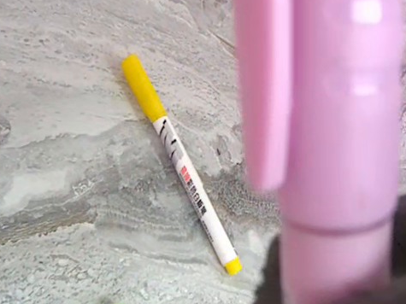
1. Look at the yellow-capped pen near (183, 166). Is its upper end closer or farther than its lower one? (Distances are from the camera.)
Farther.
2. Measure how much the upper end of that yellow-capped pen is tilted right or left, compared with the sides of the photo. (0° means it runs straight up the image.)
Left by 27 degrees.
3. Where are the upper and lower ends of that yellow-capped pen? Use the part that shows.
(127, 56) and (236, 273)
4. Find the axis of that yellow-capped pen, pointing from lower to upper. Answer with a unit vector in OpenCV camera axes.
x=-0.46, y=-0.87, z=0.17
